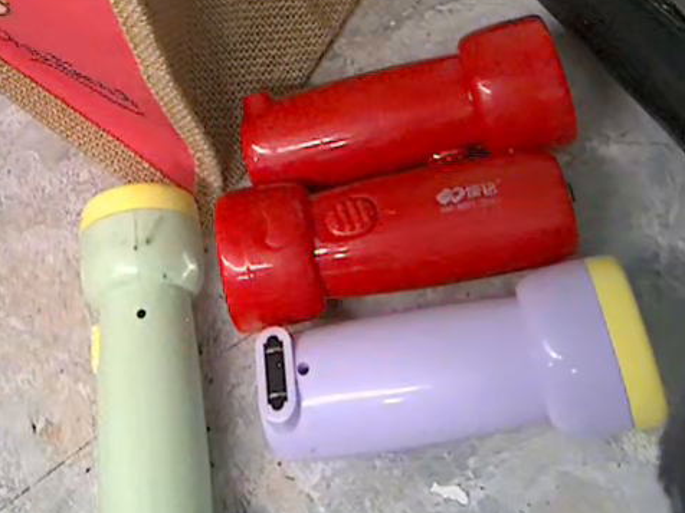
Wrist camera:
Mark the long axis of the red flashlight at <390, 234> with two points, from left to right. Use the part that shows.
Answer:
<219, 272> and <571, 194>
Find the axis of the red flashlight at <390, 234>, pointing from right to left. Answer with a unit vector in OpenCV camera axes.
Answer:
(-0.97, 0.22, 0.05)
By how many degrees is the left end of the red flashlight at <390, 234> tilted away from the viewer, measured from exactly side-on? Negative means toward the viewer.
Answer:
0
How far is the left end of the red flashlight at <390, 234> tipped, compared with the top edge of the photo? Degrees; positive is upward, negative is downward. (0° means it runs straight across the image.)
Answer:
-13
